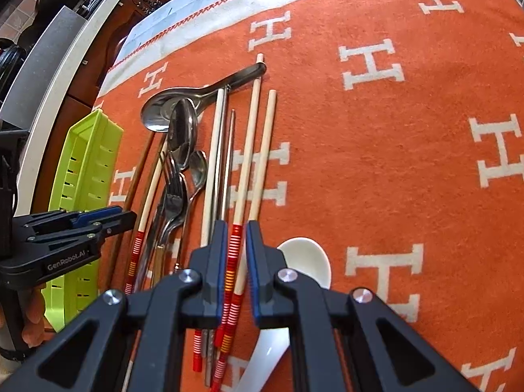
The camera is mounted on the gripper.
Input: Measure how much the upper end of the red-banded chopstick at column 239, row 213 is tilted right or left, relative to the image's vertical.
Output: 8 deg right
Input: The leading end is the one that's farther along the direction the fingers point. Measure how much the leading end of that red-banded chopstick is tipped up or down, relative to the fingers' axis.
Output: 57 deg up
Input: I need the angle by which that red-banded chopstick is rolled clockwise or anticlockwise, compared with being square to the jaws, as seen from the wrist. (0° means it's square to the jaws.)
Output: 9 deg clockwise
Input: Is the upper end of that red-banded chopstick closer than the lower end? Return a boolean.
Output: false
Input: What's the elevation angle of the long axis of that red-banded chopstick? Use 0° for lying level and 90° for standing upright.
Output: 0 deg
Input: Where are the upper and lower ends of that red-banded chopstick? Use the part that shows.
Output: column 257, row 78 and column 219, row 347
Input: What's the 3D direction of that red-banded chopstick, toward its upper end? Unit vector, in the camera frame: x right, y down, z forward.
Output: x=0.11, y=-0.98, z=0.19
